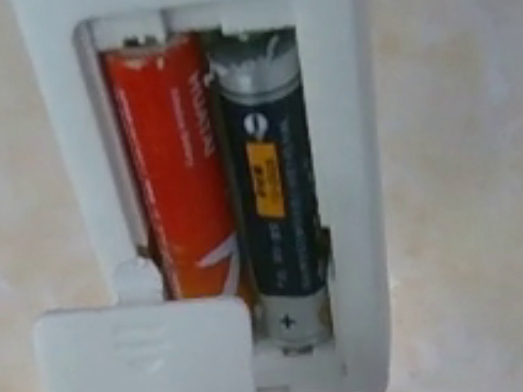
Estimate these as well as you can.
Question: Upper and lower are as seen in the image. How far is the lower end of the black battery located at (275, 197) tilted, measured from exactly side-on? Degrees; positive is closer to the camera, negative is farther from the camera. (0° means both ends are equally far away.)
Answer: -28

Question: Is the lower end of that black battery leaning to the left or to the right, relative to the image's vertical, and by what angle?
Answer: right by 9°

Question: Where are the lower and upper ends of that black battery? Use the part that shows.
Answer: (299, 350) and (250, 32)

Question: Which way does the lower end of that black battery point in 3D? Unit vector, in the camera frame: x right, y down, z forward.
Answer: x=0.16, y=0.88, z=0.46

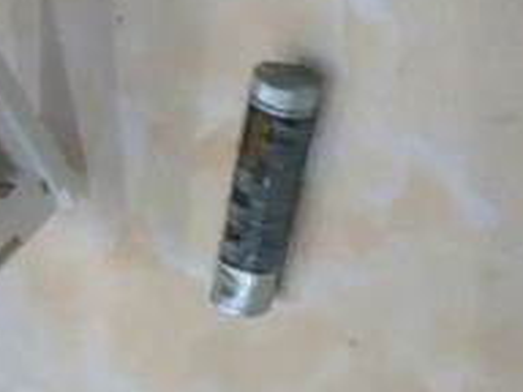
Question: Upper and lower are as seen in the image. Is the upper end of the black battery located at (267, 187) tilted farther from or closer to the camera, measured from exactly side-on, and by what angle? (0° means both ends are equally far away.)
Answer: closer by 28°

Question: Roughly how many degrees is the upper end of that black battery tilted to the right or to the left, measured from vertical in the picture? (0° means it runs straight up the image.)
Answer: right by 11°

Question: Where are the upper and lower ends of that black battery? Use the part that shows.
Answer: (293, 57) and (242, 316)

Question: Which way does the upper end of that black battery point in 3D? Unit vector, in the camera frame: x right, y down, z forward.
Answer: x=0.17, y=-0.86, z=-0.48

